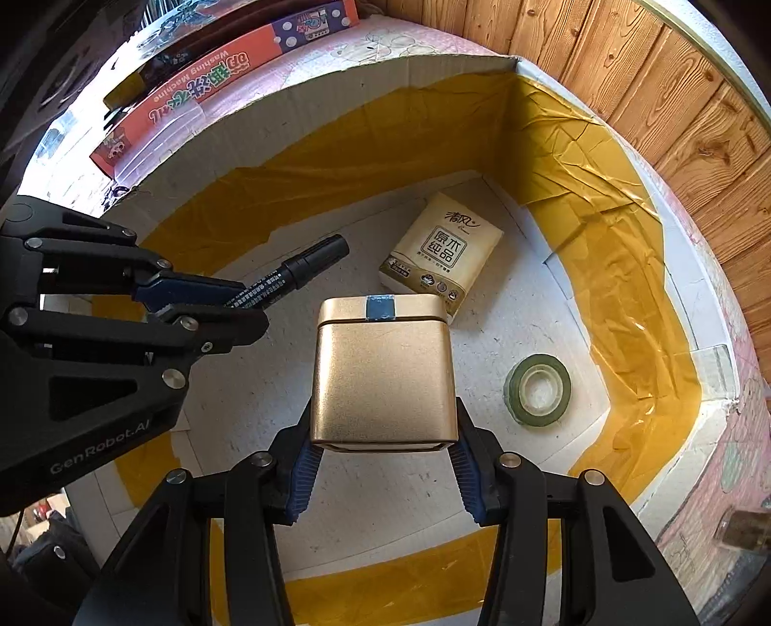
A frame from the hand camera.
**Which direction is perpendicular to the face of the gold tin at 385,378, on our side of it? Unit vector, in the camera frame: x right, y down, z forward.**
[-0.09, -0.47, -0.88]

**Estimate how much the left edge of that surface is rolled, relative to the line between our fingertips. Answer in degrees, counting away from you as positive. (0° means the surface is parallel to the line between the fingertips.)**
6

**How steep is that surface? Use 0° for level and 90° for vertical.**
14°

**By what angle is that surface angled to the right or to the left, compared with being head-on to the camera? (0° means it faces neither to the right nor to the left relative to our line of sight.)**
to the left by 6°

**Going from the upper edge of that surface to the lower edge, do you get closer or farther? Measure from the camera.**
closer

